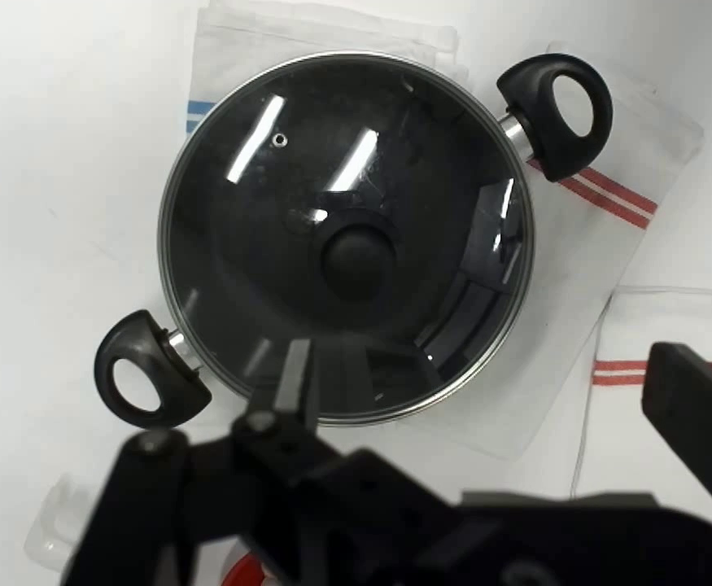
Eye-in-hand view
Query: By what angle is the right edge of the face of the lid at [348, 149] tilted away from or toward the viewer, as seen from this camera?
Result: 0 degrees
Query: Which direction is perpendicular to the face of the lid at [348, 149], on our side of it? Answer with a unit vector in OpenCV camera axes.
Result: [0.01, 0.17, -0.99]
